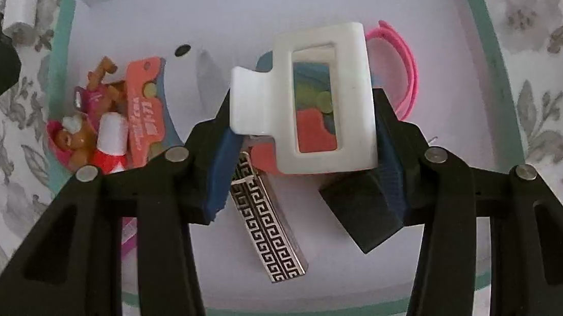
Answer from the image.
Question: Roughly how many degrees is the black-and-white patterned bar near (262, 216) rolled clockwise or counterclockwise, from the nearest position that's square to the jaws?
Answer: 27 deg CCW

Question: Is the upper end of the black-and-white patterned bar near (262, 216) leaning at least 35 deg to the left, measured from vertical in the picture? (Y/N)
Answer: N

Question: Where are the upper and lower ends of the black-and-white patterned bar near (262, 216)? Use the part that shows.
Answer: (235, 150) and (293, 279)

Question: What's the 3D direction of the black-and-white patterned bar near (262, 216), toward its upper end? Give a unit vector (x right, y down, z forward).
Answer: x=-0.36, y=-0.93, z=-0.03

